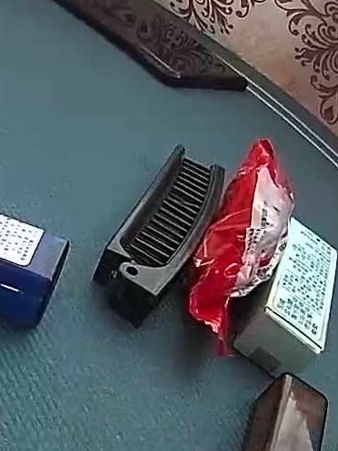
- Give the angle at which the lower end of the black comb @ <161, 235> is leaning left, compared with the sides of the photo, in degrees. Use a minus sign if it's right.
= 32
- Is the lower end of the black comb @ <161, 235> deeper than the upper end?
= no
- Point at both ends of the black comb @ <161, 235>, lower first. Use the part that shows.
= <112, 310> and <208, 159>
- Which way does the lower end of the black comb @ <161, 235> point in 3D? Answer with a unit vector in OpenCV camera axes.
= (-0.31, 0.48, -0.82)
